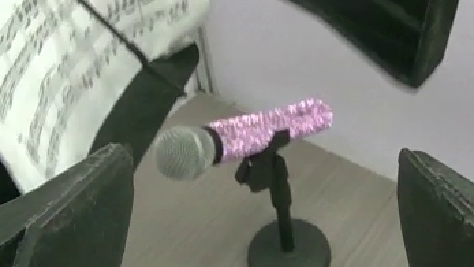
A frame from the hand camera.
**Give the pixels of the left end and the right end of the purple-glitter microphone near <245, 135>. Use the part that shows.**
<157, 162> and <331, 109>

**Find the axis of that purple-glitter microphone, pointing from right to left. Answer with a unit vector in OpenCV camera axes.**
(-0.68, 0.20, -0.70)

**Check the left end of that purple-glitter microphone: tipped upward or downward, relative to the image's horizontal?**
down

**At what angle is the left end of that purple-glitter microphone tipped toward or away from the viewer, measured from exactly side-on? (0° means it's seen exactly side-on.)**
47° toward

